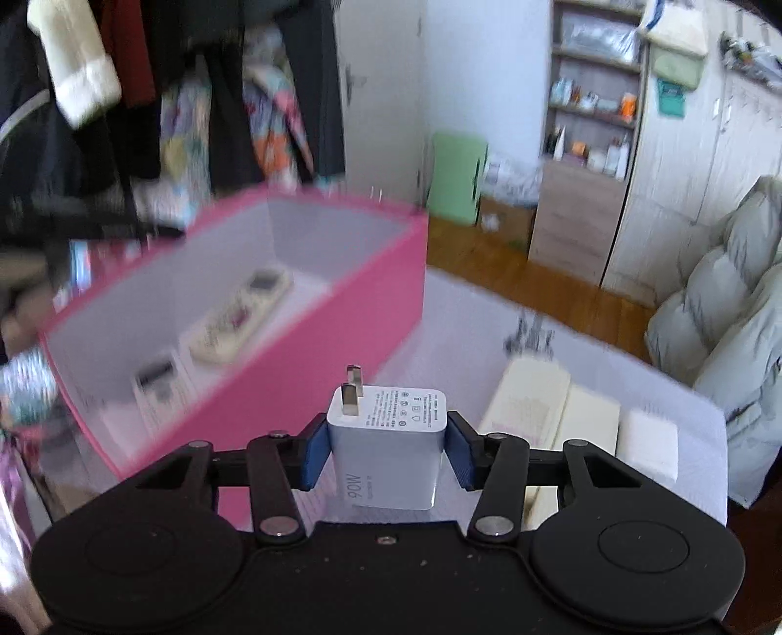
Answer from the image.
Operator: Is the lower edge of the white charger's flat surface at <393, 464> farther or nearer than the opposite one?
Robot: farther
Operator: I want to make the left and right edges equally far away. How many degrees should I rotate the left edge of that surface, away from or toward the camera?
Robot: turn it toward the camera by 3 degrees
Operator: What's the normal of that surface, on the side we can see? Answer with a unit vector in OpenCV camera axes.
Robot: (-0.04, 0.39, -0.92)
